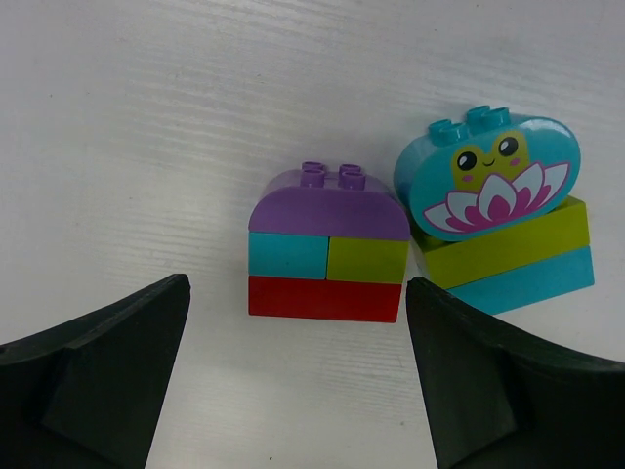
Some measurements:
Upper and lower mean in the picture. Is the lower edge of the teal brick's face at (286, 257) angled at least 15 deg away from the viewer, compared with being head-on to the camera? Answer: yes
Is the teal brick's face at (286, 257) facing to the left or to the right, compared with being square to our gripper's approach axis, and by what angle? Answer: 2 deg left
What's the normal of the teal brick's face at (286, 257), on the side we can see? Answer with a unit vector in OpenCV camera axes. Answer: (-0.02, 0.34, -0.94)
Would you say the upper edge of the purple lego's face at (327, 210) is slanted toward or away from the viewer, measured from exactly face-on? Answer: toward
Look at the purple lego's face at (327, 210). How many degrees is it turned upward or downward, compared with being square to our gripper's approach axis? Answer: 32 deg up
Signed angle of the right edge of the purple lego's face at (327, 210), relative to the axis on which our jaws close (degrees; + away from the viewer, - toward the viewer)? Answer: -1
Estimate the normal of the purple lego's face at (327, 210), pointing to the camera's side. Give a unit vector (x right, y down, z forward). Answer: (-0.02, 0.30, -0.95)
